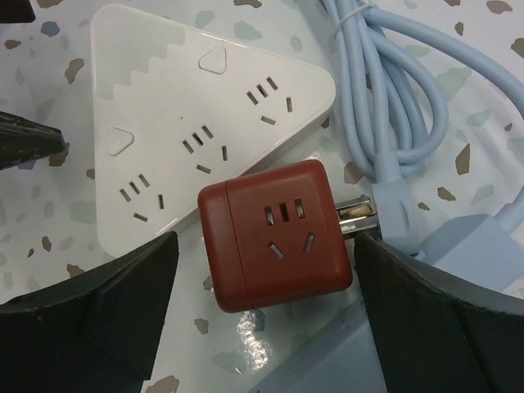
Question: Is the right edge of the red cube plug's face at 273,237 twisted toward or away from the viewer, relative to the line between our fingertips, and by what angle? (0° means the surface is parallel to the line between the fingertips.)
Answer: 8° toward

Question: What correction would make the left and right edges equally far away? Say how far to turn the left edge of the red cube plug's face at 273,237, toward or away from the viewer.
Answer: turn it 7° toward the viewer

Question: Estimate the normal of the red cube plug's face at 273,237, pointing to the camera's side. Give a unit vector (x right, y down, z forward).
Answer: x=-0.15, y=-0.16, z=-0.97

